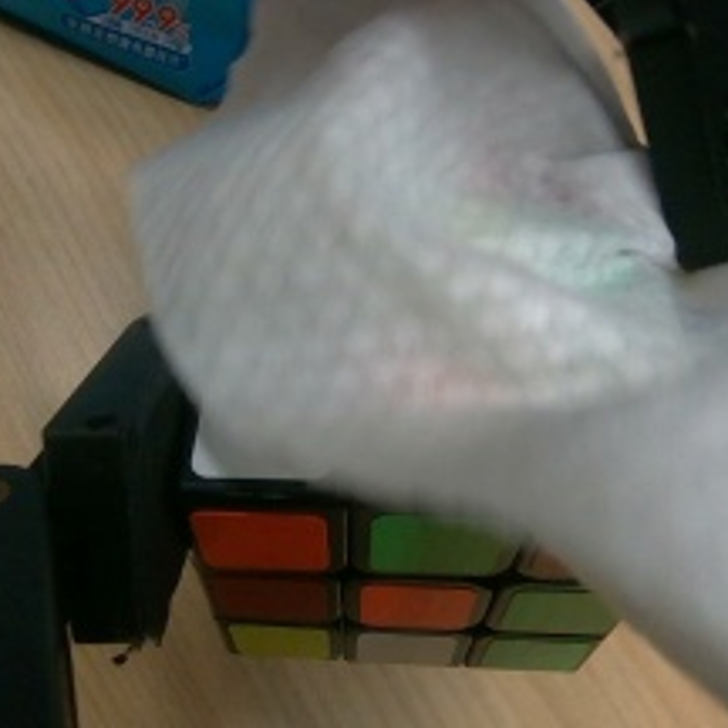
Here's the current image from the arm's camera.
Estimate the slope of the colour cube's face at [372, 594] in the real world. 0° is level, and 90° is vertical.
80 degrees
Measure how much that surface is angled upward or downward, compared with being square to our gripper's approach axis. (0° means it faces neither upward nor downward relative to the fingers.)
Down by 24 degrees
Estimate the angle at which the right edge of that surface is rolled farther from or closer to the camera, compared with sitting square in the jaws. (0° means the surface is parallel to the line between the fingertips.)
Closer by 2 degrees
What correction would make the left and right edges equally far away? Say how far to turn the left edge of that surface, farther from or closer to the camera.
Turn it closer to the camera by 1 degree
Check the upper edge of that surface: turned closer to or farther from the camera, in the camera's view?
Closer
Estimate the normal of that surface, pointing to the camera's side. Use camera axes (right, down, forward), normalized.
(-0.01, 0.71, -0.70)
